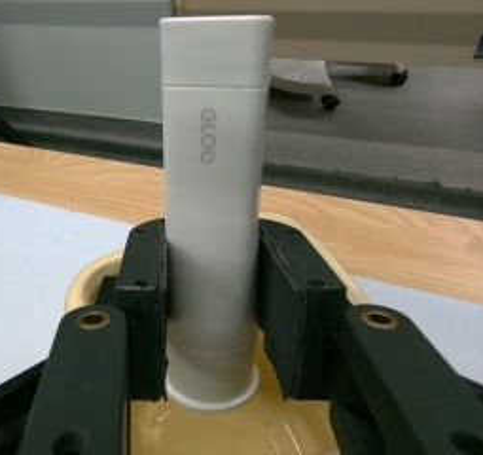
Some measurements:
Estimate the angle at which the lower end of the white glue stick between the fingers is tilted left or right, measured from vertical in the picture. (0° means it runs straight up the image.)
0°

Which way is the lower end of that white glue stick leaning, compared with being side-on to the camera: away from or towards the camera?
away

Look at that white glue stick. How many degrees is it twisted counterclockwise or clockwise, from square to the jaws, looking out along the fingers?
2° counterclockwise

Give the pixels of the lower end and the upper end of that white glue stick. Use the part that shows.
(214,410) and (215,16)

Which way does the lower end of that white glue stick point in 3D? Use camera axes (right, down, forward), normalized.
x=-0.02, y=0.94, z=0.33

